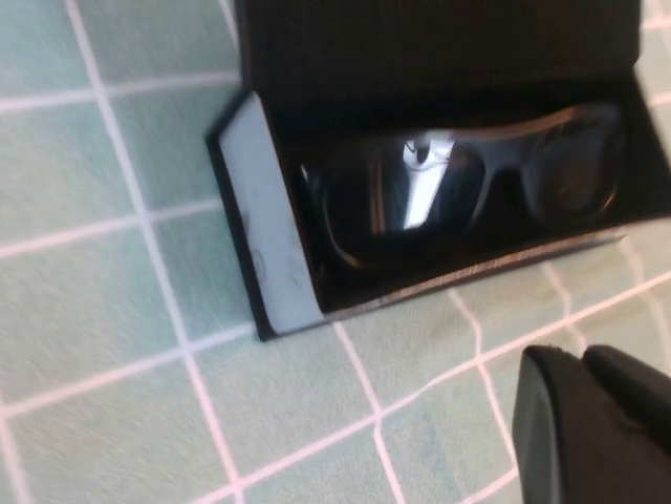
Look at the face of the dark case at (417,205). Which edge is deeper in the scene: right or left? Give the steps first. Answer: Normal (right, down, forward): (0.45, -0.09, -0.89)
Result: the right edge
